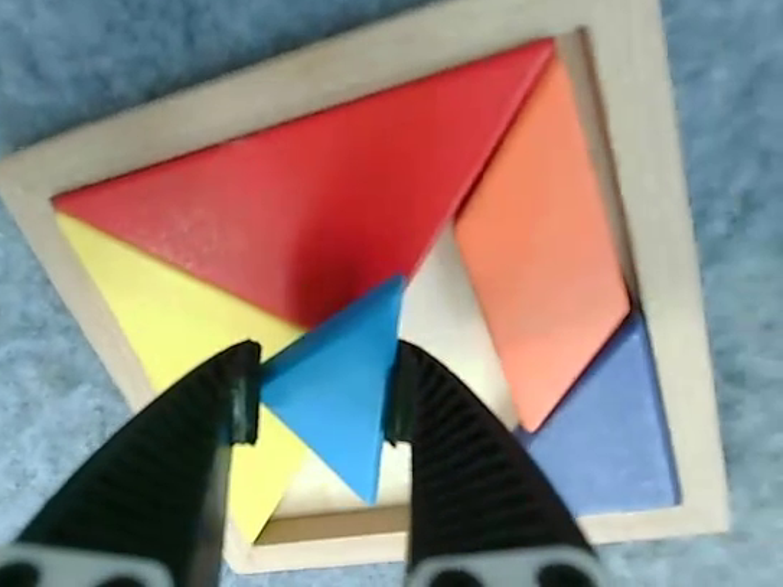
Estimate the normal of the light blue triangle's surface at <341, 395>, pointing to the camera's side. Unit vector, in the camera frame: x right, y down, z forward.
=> (0.05, 0.41, -0.91)
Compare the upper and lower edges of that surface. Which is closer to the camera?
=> The upper edge.
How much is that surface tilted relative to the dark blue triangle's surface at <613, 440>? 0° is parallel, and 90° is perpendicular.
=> 11 degrees.
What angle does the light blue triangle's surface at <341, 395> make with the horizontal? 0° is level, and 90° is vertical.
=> 11 degrees.
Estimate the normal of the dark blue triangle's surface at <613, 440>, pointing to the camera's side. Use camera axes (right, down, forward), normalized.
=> (-0.08, 0.53, -0.85)
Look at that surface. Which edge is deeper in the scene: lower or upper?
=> The lower edge.
